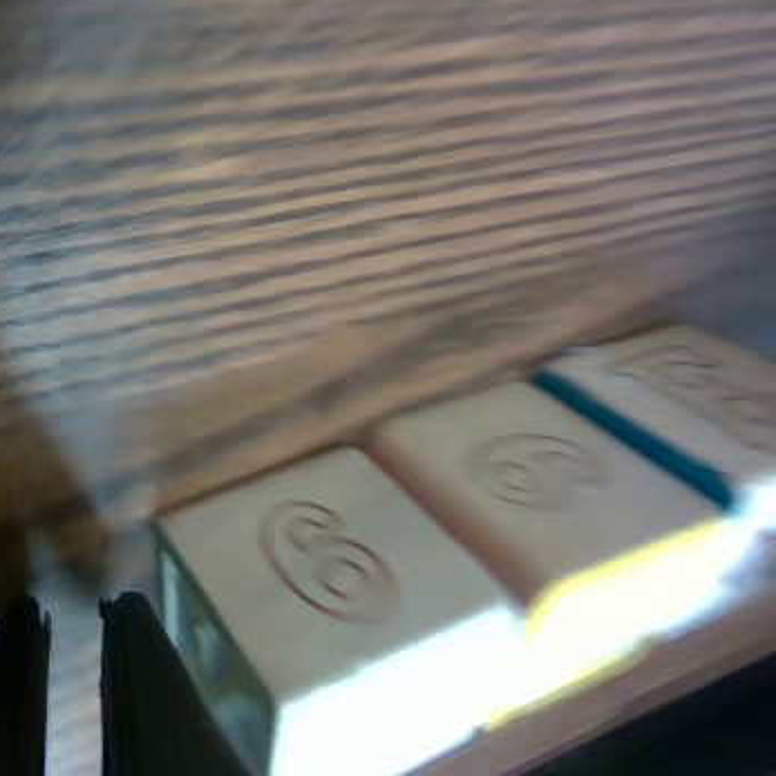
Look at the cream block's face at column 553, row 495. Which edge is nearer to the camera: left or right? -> left
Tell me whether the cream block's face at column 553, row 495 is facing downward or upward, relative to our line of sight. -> up
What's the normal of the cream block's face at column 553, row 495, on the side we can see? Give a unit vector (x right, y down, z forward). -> x=0.20, y=-0.76, z=-0.62
